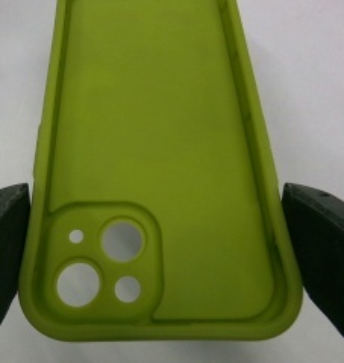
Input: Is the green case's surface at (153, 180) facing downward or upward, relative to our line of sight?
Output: Upward.
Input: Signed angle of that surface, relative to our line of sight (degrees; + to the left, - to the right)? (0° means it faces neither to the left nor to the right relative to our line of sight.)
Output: -6
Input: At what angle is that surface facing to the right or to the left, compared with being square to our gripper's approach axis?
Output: 1° to the right.
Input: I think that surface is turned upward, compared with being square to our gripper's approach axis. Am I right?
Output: Yes.
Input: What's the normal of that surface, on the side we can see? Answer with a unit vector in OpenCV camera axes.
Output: [0.14, -0.41, -0.90]
